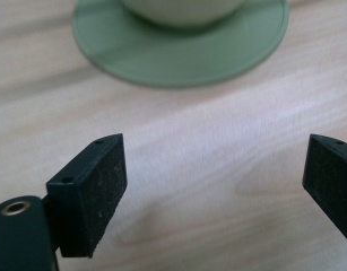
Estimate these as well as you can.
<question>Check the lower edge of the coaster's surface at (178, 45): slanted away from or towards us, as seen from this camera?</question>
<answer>towards</answer>
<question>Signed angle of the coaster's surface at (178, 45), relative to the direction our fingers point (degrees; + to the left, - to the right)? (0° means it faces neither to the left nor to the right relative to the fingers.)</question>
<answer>3</answer>
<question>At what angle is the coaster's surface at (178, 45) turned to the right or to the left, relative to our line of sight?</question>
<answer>left by 6 degrees</answer>
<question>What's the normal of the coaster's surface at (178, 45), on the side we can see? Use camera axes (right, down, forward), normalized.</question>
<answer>x=-0.10, y=-0.46, z=-0.88</answer>
